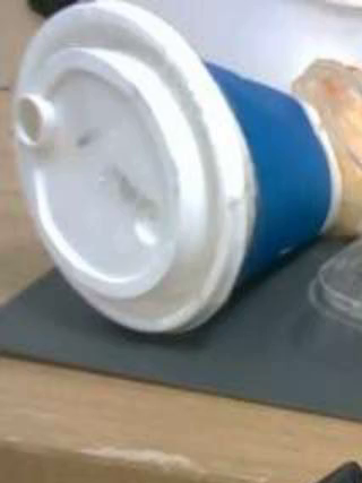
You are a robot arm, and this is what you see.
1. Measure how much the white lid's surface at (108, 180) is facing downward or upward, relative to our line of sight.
7° down
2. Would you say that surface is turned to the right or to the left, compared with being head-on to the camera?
left
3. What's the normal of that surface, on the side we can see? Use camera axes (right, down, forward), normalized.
x=-0.58, y=0.15, z=-0.80
